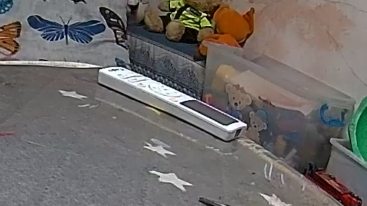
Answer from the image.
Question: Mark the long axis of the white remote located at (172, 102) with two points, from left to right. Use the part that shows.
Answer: (98, 72) and (243, 136)

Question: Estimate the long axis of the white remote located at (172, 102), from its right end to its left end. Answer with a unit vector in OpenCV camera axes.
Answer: x=-0.83, y=-0.33, z=0.45

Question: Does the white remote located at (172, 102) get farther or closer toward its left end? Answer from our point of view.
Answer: Farther.

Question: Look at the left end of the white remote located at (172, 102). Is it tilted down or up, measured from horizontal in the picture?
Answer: Up.

